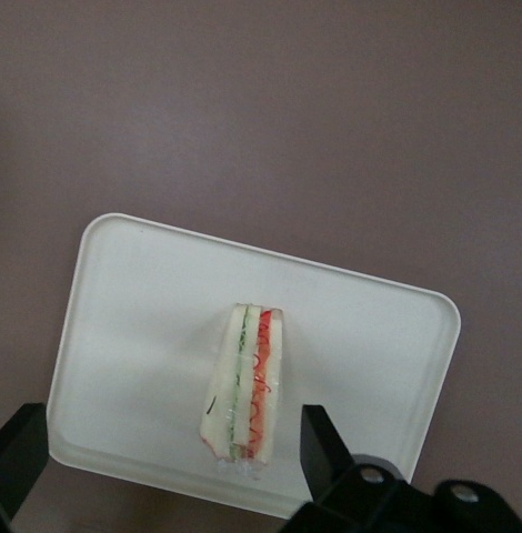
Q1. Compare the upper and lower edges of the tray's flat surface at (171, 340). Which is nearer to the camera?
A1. Upper.

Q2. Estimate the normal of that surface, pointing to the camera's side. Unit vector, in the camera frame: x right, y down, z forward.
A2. (0.10, 0.10, -0.99)

